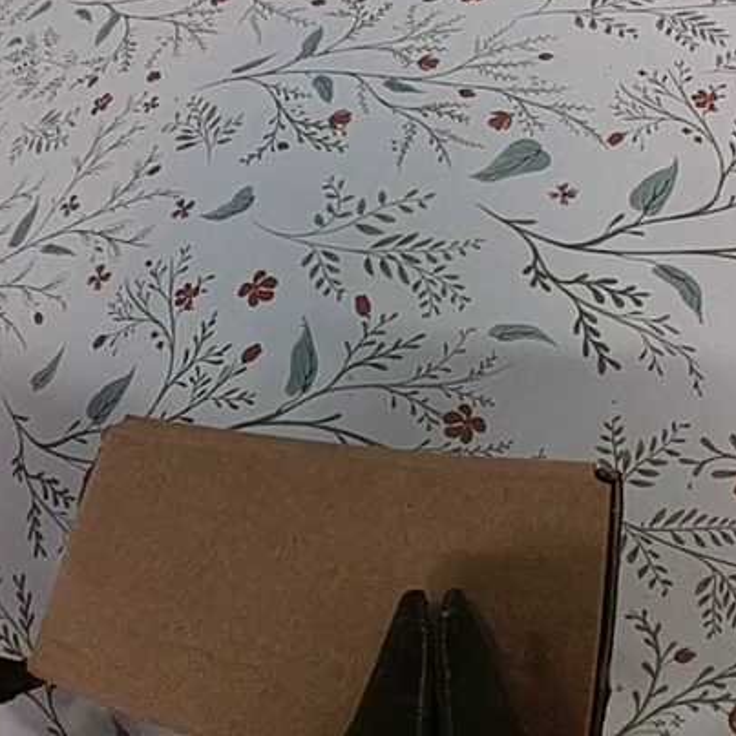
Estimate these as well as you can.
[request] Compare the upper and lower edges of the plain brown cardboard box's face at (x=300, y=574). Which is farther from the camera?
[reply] upper
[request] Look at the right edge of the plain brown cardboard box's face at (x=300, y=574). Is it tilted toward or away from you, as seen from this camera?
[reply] toward
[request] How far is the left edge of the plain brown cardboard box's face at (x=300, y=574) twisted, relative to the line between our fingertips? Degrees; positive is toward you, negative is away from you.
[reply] -7
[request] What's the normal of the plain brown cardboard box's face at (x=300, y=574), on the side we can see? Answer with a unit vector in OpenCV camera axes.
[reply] x=-0.21, y=-0.46, z=-0.86
